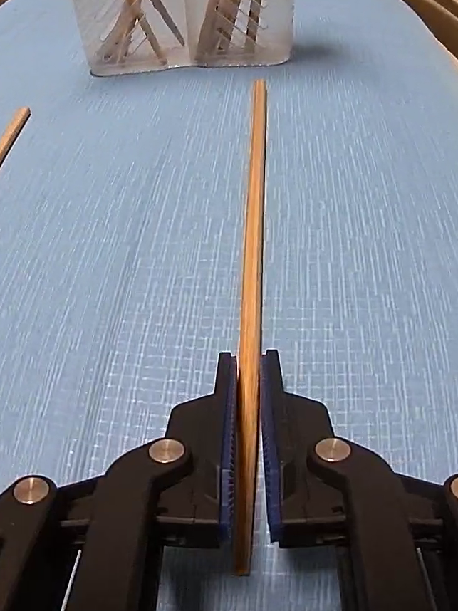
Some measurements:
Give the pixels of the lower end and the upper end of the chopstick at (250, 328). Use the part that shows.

(241, 575) and (258, 79)

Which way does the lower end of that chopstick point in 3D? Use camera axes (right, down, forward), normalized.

(-0.06, 0.82, -0.57)

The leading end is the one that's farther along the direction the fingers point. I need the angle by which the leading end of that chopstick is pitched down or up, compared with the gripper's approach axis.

Up by 34 degrees.

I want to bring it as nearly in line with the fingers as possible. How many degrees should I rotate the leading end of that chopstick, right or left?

Turn it left by 3 degrees.

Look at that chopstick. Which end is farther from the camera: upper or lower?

The upper end.

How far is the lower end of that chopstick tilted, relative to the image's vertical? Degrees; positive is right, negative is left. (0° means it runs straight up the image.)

-2

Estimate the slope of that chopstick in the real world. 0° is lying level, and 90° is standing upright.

1 degree.

